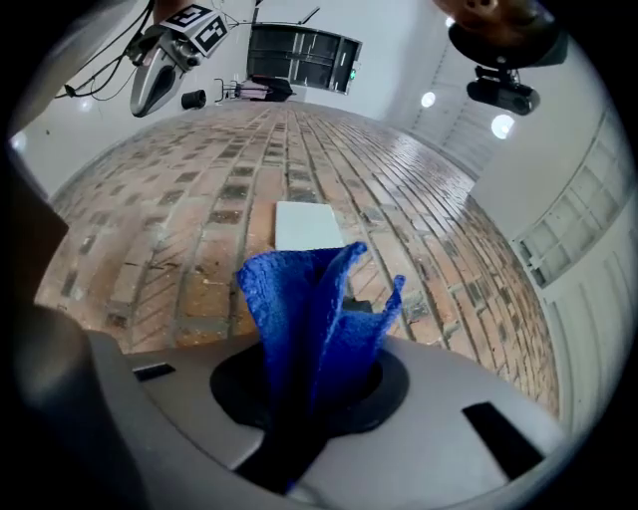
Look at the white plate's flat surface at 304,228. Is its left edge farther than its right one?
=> no
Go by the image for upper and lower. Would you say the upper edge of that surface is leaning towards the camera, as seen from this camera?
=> no
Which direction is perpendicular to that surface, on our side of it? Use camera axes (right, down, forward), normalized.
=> x=0.19, y=-0.55, z=-0.81
